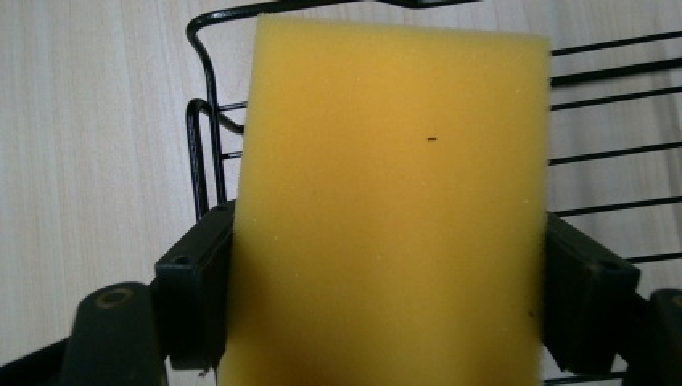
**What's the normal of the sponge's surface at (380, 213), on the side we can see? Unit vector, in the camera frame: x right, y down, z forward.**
x=0.00, y=-0.01, z=-1.00

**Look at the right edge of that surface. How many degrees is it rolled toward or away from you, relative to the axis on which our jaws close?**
0°.

